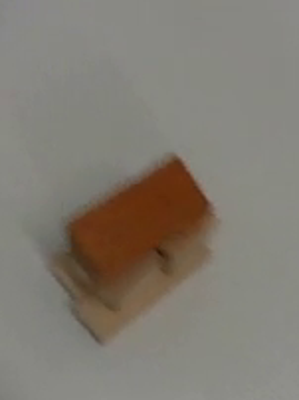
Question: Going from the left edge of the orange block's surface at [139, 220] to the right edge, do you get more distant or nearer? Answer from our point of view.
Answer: more distant

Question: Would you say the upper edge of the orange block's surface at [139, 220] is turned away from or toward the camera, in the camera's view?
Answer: away

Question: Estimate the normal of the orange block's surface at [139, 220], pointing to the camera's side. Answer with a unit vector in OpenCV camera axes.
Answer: x=0.15, y=-0.37, z=-0.92

